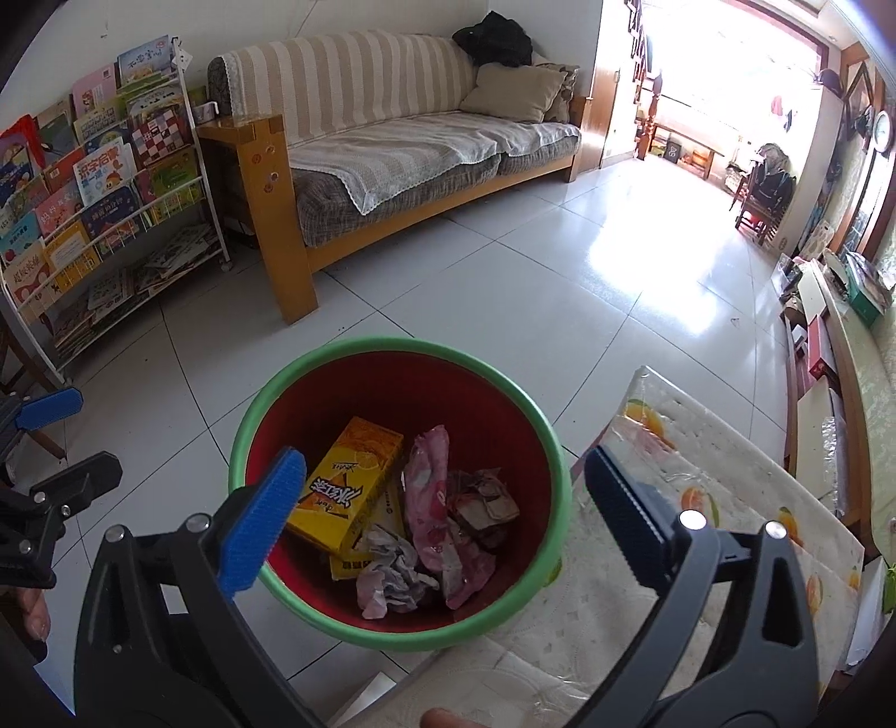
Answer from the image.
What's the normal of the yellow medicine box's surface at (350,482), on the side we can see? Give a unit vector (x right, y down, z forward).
(0.20, -0.76, -0.62)
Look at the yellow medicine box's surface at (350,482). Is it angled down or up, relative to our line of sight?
up
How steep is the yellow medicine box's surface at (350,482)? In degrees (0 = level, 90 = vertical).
14°
